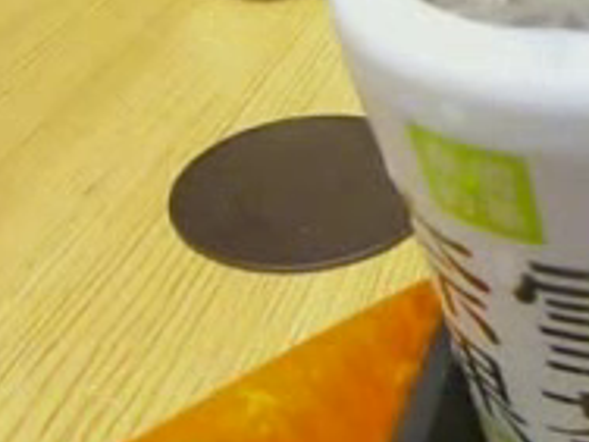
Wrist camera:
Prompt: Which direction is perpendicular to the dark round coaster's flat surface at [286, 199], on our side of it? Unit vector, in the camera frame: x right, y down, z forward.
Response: (-0.14, -0.74, -0.66)

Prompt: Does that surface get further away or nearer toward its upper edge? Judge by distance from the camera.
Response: further away

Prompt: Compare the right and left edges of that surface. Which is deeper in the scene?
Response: the left edge

